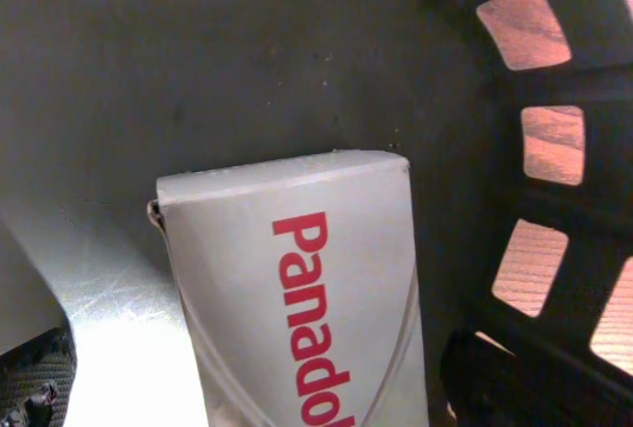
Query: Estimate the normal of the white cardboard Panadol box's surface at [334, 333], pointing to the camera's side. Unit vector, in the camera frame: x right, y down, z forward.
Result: [0.34, 0.12, -0.93]
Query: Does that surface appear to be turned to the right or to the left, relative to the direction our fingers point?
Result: Right
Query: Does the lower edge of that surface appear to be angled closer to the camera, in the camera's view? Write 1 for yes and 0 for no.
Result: 0
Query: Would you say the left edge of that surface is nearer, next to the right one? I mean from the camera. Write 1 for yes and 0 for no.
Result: 1
